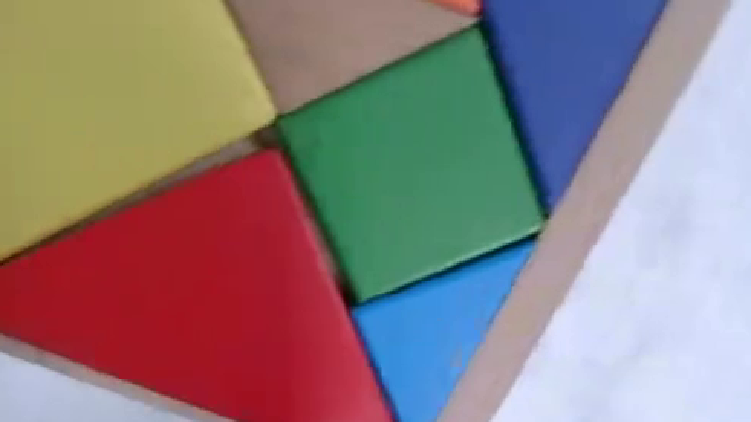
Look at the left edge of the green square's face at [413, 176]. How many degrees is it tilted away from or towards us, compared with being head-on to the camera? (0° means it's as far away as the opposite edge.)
Towards us by 7°
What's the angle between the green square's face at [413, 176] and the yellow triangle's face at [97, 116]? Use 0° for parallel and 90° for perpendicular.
3°
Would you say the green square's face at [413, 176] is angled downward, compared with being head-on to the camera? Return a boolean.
True
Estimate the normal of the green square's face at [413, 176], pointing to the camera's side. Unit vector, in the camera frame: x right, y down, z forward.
(0.06, 0.19, -0.98)
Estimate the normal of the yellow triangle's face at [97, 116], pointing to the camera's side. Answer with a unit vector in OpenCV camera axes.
(0.01, 0.20, -0.98)
